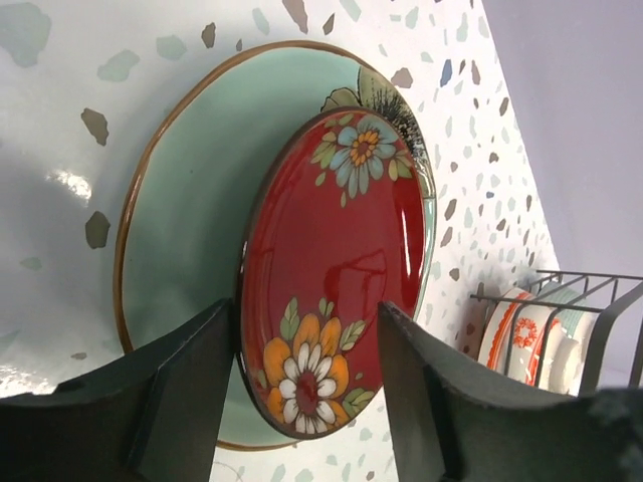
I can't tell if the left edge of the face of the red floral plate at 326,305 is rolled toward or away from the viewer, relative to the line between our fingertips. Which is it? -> toward
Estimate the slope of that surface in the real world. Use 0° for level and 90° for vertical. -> 10 deg
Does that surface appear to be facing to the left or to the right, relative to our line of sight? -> right
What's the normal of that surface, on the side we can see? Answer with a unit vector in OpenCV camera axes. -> [0.73, 0.00, -0.68]
